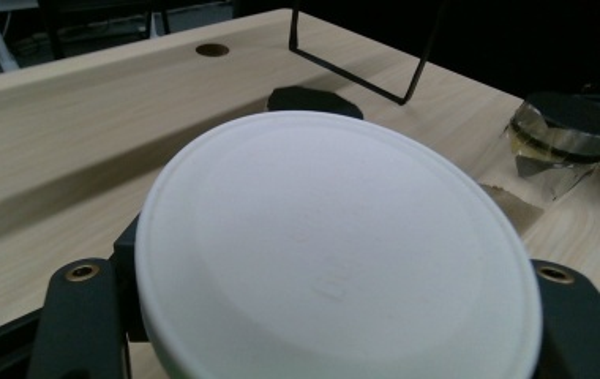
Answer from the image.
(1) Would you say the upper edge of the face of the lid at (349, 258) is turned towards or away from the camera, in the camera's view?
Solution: Away
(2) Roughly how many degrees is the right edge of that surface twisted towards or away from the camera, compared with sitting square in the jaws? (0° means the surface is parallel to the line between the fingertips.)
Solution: Away by 2°
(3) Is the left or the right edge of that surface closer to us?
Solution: Left
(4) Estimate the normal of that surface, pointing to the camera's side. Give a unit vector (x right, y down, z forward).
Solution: (0.11, -0.68, -0.72)
